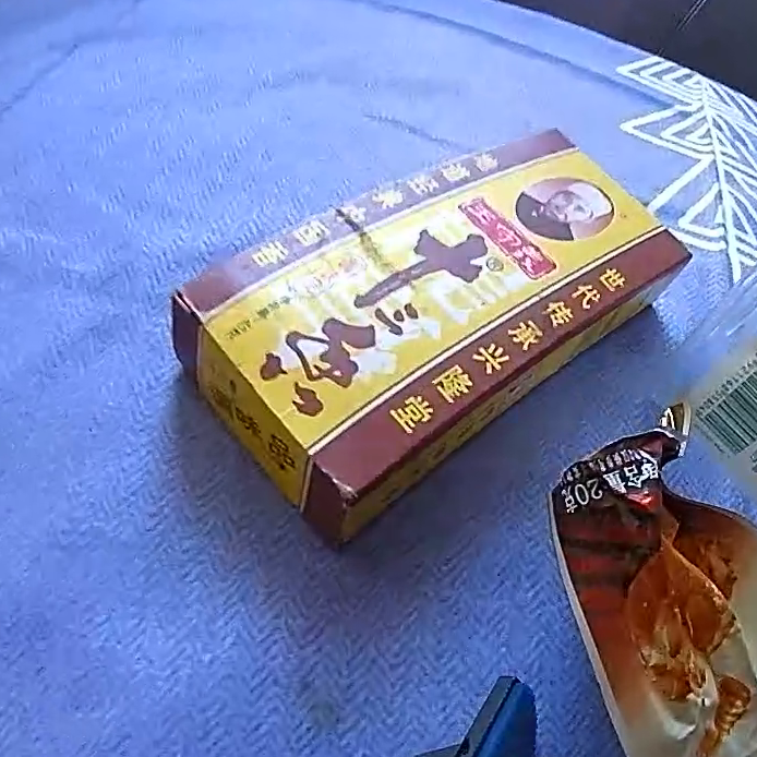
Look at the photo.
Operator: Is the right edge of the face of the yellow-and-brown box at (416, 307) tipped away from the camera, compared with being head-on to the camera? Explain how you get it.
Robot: Normal (right, down, forward): x=0.16, y=-0.56, z=-0.81
Result: yep
